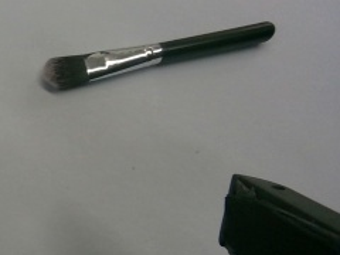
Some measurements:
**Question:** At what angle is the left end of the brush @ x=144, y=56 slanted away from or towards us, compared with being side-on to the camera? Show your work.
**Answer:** Ends: left x=42, y=76; right x=273, y=31
Axis, right to left (right, down, forward): [-0.86, 0.18, -0.47]
Result: 28° towards

